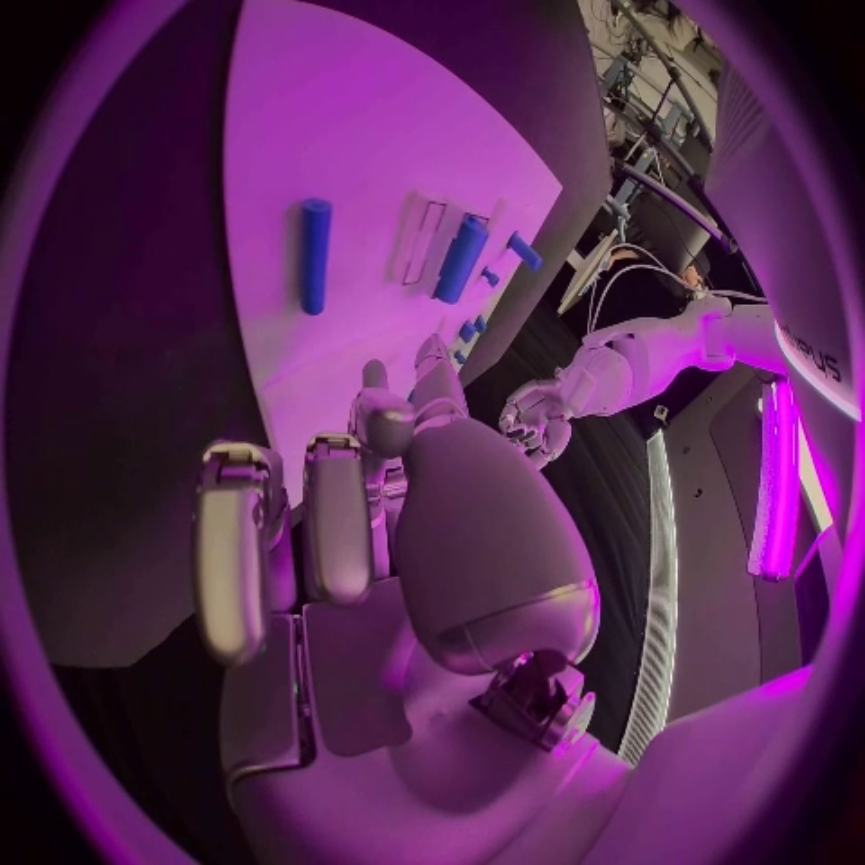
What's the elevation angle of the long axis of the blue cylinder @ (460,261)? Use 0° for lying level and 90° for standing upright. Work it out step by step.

Ends: lower (442,301); upper (478,220)
Axis, upper to lower (right, down, forward): [-0.37, 0.45, 0.81]
Up: [0.66, 0.73, -0.19]
Result: 4 degrees

